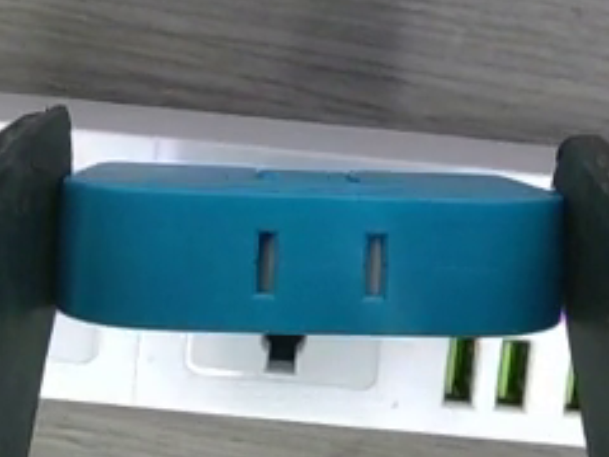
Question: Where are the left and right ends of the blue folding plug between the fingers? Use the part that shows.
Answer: <59, 240> and <562, 266>

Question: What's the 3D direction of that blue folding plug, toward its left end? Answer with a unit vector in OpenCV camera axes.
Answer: x=-1.00, y=-0.06, z=-0.06

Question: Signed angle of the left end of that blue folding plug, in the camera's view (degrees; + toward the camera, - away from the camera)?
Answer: 4

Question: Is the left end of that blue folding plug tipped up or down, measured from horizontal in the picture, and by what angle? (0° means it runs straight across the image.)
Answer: up by 3°

